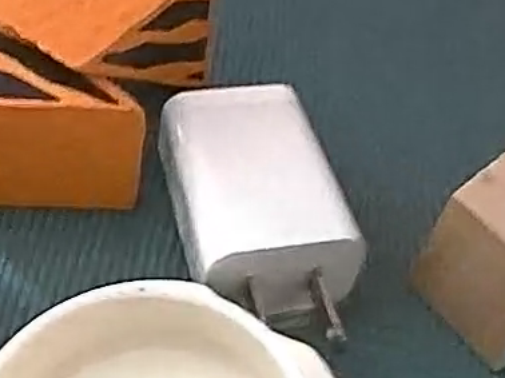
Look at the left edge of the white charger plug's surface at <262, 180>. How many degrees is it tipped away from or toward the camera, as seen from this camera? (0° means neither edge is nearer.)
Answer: Toward by 12°.
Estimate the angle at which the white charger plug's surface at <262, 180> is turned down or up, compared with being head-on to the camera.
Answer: Up by 43°.
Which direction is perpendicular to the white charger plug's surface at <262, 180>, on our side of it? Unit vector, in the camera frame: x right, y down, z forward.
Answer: [0.15, -0.67, -0.73]
